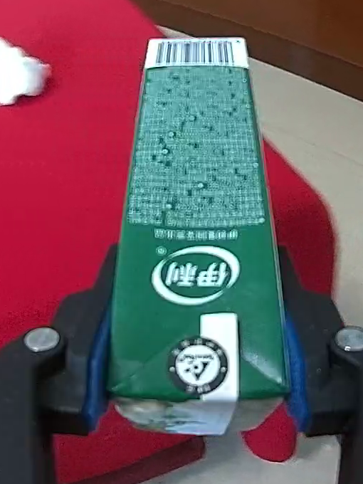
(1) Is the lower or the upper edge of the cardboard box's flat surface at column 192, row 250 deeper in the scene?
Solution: Upper
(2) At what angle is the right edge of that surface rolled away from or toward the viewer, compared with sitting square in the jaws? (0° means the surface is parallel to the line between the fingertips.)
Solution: 1° toward
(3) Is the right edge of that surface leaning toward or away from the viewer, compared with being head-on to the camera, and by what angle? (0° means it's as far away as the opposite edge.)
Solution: 1° toward
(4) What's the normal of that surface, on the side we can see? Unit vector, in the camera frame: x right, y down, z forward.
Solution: x=-0.03, y=-0.54, z=-0.84
